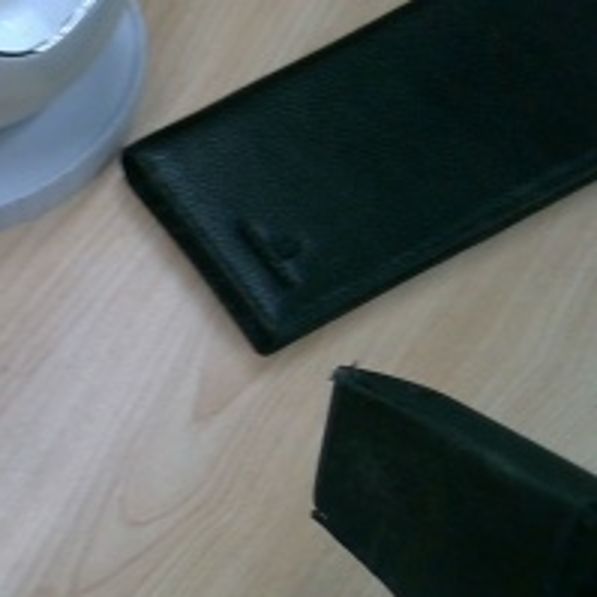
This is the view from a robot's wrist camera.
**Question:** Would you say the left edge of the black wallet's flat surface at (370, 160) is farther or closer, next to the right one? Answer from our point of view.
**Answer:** closer

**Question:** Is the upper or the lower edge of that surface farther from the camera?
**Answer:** upper

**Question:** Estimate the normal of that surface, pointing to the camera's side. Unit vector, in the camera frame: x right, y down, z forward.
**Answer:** x=0.28, y=-0.42, z=-0.86

